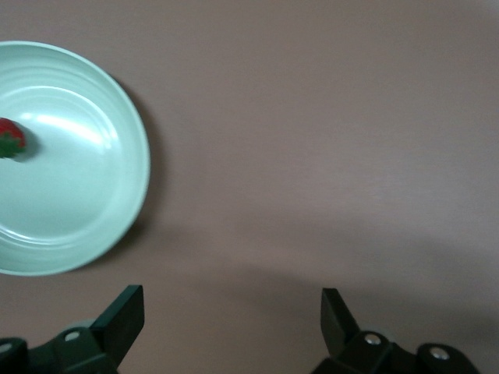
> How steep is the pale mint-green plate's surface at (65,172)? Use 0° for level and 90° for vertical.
2°.
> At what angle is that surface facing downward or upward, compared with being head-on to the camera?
0°.
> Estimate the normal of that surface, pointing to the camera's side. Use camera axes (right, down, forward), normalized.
[0.06, 0.04, -1.00]
